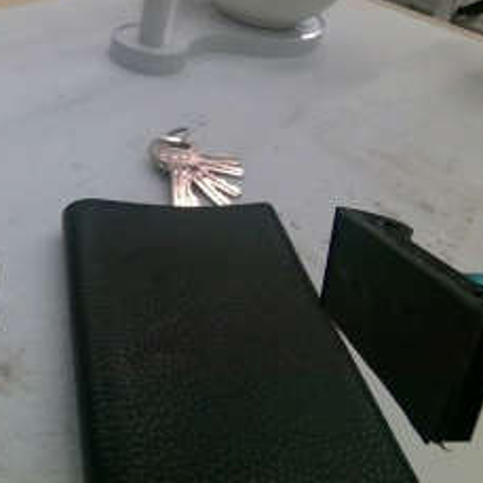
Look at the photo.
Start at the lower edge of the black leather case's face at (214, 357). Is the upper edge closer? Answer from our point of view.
no

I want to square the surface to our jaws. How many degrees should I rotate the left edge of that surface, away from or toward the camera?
turn it 6° away from the camera

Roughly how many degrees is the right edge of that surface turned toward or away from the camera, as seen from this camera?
18° away from the camera

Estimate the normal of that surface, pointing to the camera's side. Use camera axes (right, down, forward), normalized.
(0.29, -0.70, -0.65)

